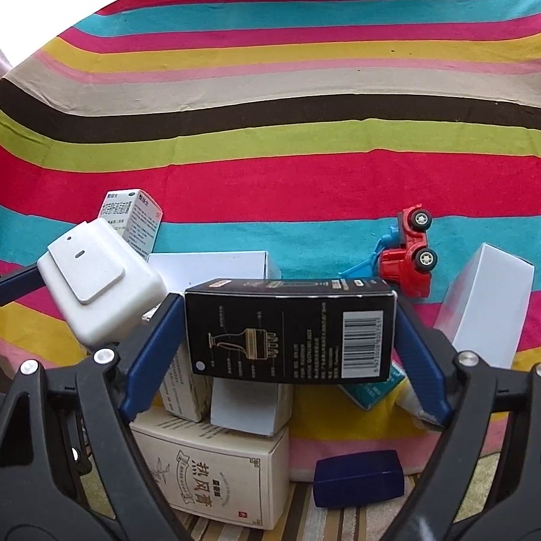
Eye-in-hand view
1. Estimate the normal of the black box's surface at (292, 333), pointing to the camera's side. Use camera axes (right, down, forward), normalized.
[-0.21, 0.07, -0.98]
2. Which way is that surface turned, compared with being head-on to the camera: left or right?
left
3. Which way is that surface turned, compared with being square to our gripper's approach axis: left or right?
left
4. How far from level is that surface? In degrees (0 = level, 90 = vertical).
24 degrees
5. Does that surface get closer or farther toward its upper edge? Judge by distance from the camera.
closer
